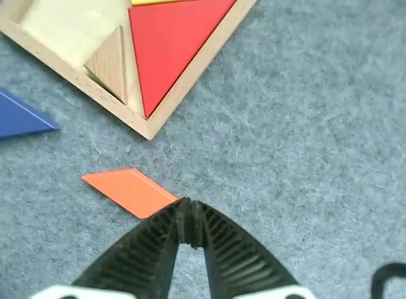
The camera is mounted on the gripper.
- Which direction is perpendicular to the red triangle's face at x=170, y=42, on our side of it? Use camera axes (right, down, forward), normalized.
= [0.02, 0.14, -0.99]
